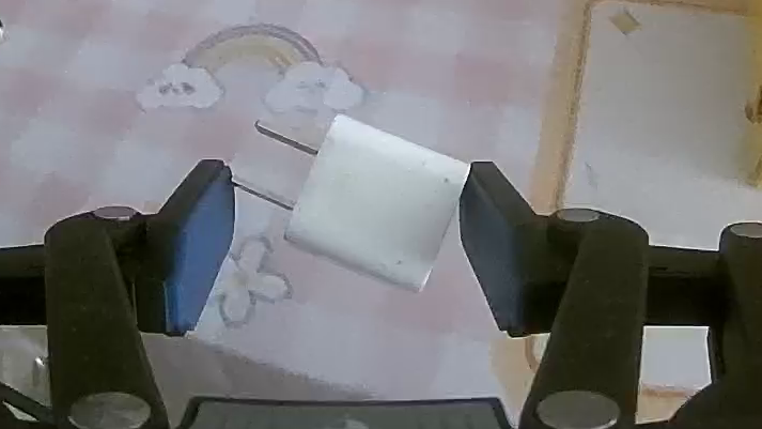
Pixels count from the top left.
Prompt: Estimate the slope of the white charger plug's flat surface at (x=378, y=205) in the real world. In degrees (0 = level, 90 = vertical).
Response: 29°.

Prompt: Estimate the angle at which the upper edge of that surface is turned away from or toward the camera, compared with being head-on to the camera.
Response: 3° away.

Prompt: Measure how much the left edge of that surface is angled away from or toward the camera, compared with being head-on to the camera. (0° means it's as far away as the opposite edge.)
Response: 3° away.

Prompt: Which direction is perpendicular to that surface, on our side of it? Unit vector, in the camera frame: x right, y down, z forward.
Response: x=-0.05, y=-0.03, z=-1.00

